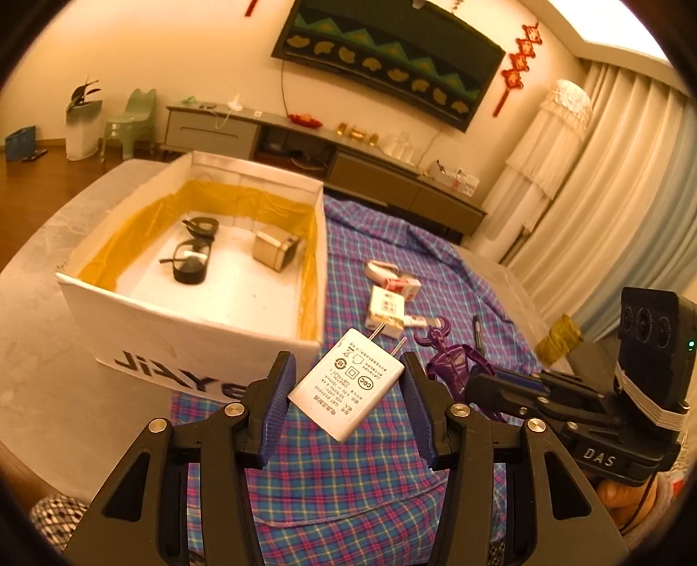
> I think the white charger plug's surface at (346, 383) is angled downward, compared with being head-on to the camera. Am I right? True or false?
false
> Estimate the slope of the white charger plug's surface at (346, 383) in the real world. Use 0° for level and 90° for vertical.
26 degrees
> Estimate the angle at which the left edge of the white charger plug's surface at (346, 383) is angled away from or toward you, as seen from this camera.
away by 1 degree
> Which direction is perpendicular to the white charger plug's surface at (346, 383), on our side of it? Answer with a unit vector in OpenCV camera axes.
x=-0.01, y=-0.59, z=-0.81
